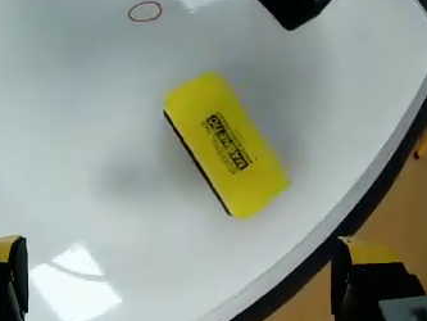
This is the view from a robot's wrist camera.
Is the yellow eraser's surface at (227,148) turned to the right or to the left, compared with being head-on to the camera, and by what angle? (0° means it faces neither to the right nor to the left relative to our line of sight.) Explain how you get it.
Normal (right, down, forward): (0.20, -0.14, -0.97)
Result: To the right by 15°
